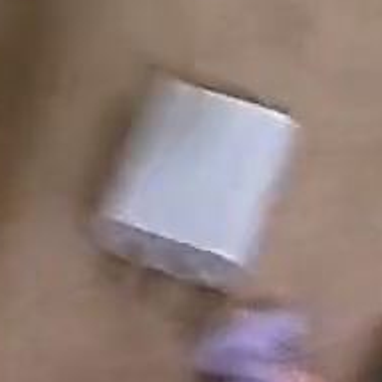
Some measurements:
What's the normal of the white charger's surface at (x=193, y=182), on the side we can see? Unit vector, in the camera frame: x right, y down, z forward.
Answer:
x=-0.02, y=-0.41, z=-0.91
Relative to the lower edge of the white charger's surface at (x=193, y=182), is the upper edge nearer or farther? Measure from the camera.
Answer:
Farther.
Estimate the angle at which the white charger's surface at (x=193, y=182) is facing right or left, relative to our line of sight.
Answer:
1° left.
